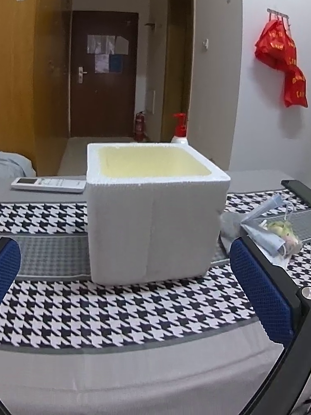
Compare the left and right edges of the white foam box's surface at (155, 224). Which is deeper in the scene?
The right edge.

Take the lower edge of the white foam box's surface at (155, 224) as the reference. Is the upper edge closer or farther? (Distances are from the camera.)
Closer.

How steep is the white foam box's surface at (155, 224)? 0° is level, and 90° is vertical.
89 deg.

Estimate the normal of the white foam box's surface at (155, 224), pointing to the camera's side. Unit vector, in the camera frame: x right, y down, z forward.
(0.25, 0.49, -0.84)

